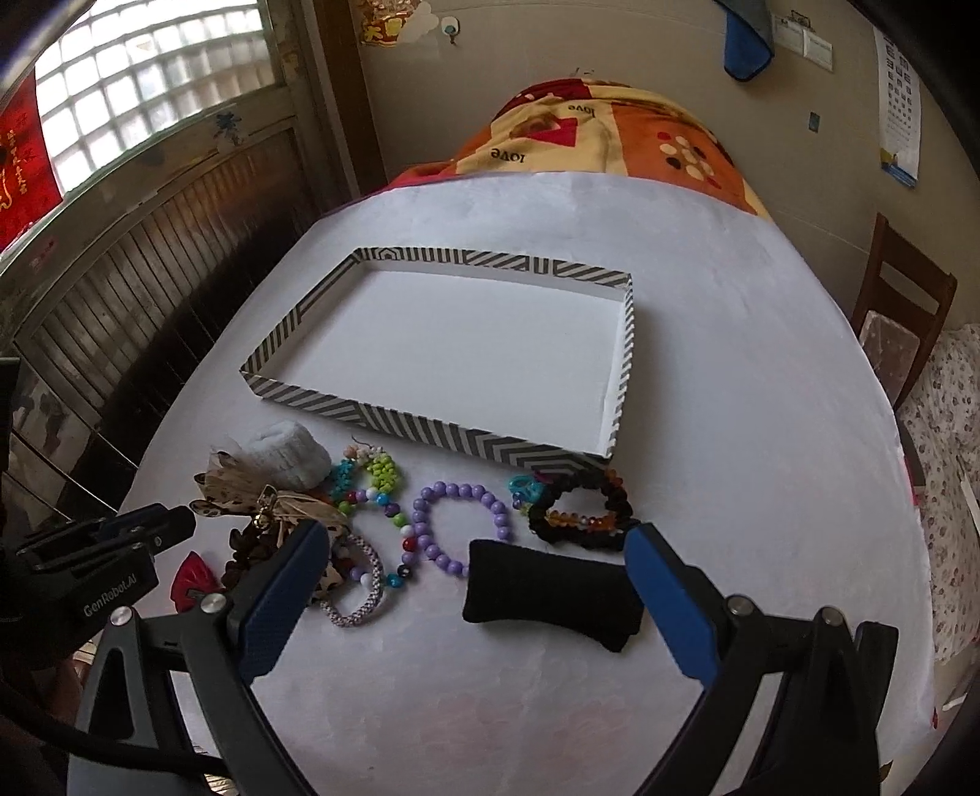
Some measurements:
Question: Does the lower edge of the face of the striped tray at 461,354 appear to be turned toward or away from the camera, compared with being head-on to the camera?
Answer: Toward.

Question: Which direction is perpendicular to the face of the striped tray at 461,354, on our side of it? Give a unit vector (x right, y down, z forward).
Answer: x=-0.05, y=-0.62, z=-0.78

